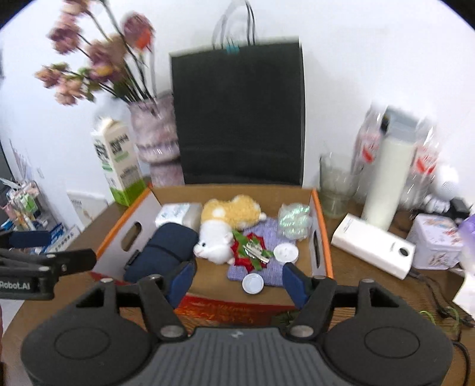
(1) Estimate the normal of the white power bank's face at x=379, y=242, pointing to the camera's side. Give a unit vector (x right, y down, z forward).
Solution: [-0.15, -0.81, -0.57]
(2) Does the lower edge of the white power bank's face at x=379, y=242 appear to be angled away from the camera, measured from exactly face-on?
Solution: no
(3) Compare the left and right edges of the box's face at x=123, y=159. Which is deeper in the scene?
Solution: right
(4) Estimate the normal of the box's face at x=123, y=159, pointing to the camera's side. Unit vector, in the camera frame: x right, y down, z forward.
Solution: [0.87, 0.19, -0.45]
